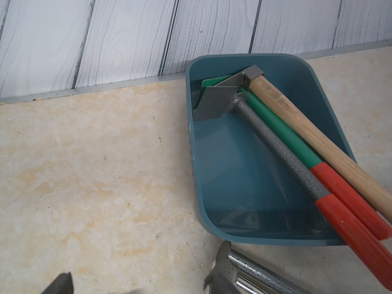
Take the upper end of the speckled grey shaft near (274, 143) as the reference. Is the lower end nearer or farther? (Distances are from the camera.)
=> nearer
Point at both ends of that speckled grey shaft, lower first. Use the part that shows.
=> (322, 197) and (233, 98)
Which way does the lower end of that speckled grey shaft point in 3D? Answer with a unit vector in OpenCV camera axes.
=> x=0.46, y=0.73, z=-0.50
